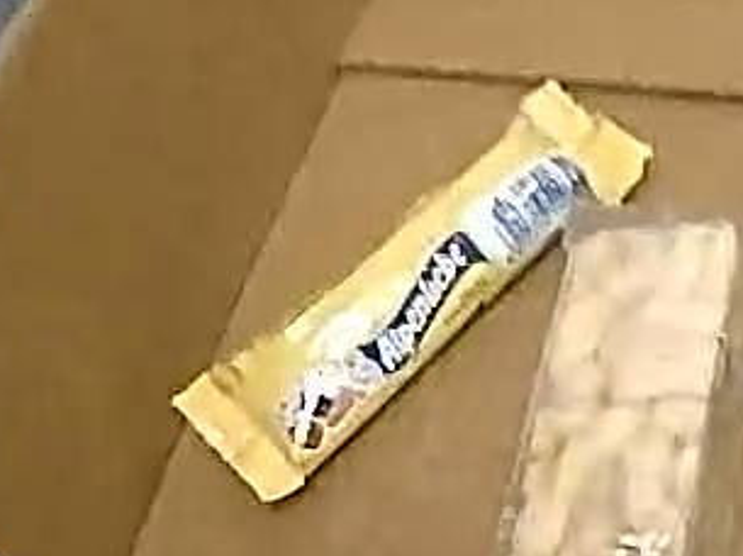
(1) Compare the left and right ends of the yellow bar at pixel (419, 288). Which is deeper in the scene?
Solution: right
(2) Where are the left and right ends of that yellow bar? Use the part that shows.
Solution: (221, 466) and (620, 113)
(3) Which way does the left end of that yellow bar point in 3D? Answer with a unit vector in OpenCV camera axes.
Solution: [-0.75, 0.65, -0.14]
